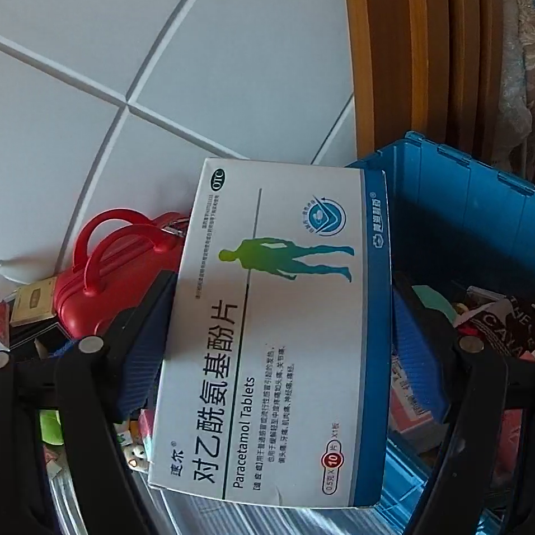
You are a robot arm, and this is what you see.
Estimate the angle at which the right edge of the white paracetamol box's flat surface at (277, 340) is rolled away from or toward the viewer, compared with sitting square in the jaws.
0°
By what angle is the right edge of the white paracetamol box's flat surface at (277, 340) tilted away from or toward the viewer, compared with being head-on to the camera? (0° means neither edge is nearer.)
1° away from the viewer
